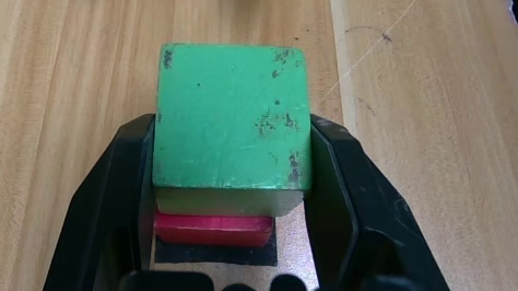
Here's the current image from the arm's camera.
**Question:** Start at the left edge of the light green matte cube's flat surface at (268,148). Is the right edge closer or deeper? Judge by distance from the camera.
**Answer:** deeper

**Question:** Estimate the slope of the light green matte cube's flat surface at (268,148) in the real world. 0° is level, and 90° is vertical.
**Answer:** 6°

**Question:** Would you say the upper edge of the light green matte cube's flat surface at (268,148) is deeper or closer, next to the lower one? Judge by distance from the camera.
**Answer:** deeper

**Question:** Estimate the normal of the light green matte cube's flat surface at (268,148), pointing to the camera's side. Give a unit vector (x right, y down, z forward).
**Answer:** (0.18, -0.42, -0.89)

